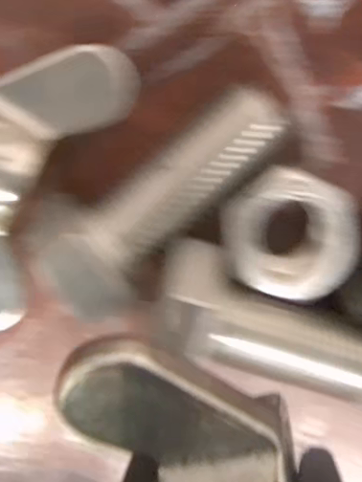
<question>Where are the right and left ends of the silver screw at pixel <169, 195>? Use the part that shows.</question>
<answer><279, 103> and <52, 293></answer>
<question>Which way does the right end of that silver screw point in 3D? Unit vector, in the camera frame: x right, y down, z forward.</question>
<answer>(0.79, -0.62, -0.07)</answer>
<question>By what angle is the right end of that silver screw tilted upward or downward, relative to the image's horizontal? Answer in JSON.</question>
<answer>{"direction": "up", "degrees": 40}</answer>
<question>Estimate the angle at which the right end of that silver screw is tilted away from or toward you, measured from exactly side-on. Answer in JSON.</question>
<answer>{"direction": "toward", "degrees": 2}</answer>
